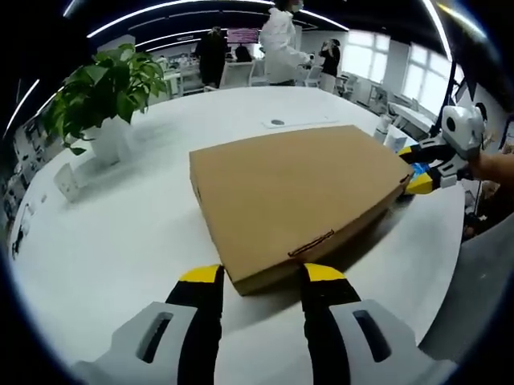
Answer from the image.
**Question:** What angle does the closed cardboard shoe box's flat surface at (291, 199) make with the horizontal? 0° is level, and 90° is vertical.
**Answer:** 2°

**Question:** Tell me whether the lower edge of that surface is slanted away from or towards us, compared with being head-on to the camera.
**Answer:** Towards

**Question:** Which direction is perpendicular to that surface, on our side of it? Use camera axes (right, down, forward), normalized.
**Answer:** x=0.05, y=-0.67, z=-0.74

